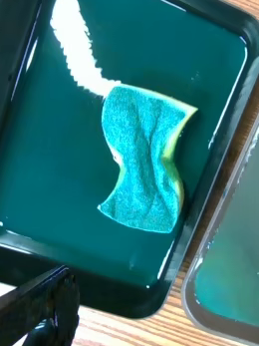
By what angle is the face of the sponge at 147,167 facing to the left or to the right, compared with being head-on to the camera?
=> 5 degrees to the left
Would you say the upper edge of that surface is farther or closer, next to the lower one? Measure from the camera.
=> Closer
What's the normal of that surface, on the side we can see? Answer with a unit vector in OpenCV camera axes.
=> (-0.13, 0.22, -0.97)
